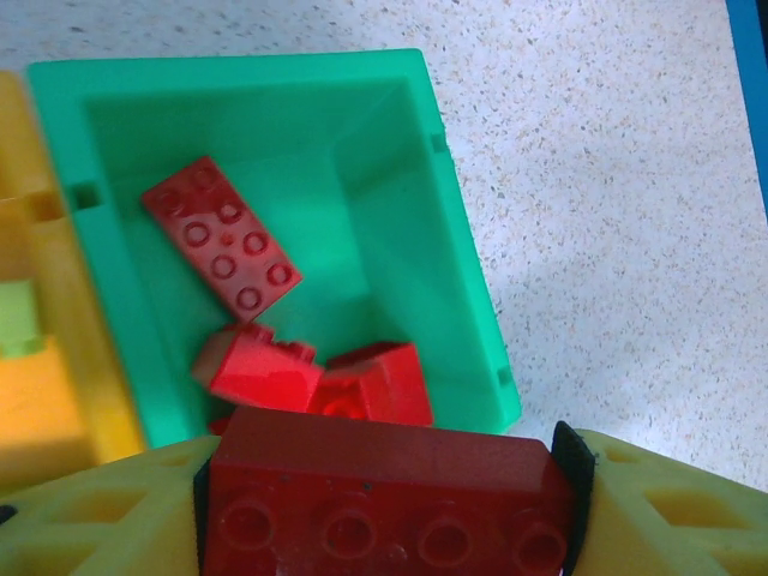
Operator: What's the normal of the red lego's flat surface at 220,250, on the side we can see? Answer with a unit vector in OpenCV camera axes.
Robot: [0.46, -0.07, -0.89]
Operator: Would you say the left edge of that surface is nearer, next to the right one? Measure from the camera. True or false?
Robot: true
